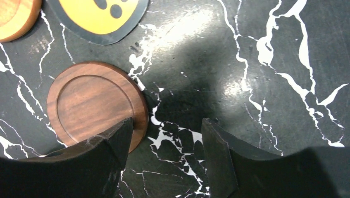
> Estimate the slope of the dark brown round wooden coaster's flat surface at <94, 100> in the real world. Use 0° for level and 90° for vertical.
3 deg
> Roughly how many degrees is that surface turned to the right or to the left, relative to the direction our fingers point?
To the left by 6 deg
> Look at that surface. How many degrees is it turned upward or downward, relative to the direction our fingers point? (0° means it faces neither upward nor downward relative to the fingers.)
Upward by 36 deg
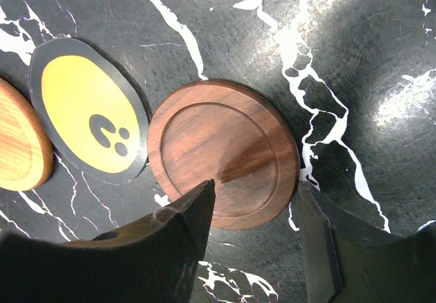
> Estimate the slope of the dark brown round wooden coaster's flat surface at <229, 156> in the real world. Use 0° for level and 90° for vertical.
0 deg
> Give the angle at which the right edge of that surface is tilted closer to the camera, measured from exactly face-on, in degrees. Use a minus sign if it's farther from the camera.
23
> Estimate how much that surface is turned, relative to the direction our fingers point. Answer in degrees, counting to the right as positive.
-16
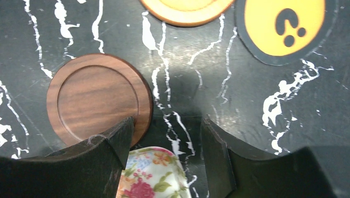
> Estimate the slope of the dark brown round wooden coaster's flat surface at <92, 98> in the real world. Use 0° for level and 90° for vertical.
0 deg
